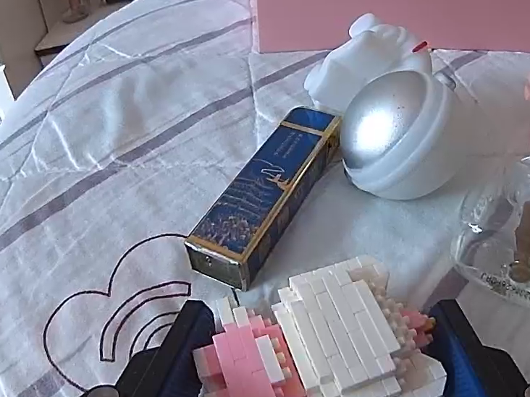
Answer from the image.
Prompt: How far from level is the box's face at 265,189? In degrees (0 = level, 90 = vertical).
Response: 2 degrees

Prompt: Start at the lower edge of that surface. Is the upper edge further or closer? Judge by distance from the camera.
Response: Further

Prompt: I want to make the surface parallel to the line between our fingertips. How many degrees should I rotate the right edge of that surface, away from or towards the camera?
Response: Turn it 2 degrees towards the camera

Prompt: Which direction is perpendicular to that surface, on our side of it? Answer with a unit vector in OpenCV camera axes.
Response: x=-0.04, y=-0.70, z=-0.72

